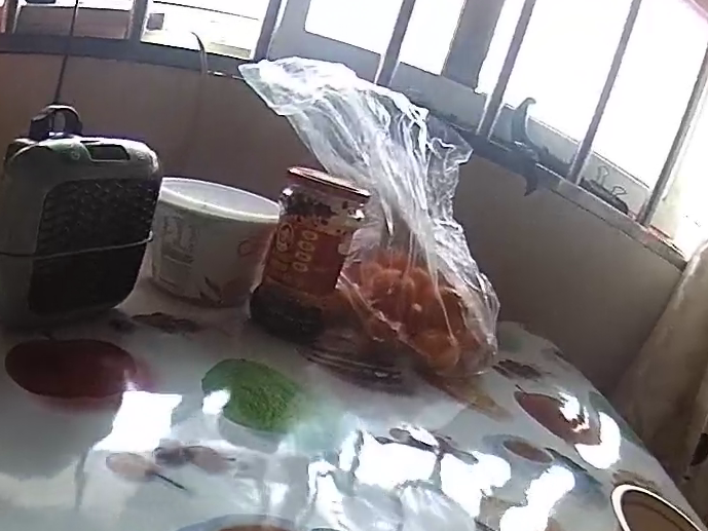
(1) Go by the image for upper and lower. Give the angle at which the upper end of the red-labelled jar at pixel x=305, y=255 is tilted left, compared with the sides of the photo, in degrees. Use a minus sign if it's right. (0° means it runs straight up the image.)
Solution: -19
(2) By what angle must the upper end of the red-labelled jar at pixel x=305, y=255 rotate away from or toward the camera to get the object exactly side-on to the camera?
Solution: Turn it away from the camera by 15 degrees.
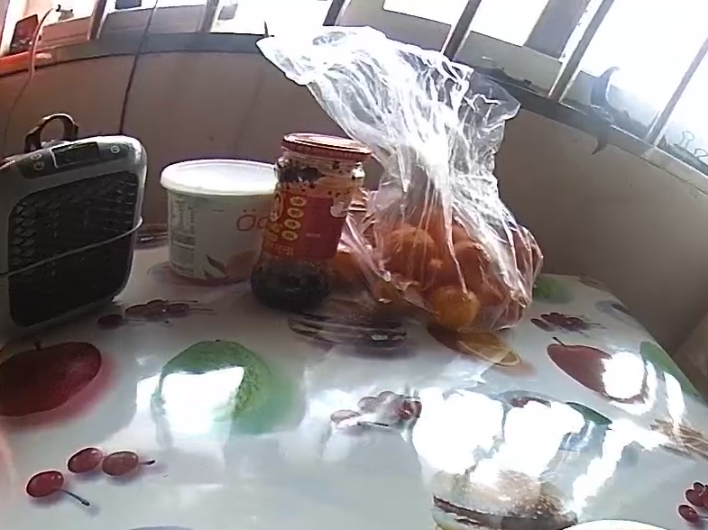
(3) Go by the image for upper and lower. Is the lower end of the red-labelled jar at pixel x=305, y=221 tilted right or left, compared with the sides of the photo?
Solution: Left.
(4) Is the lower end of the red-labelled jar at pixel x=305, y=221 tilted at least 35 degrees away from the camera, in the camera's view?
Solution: No.
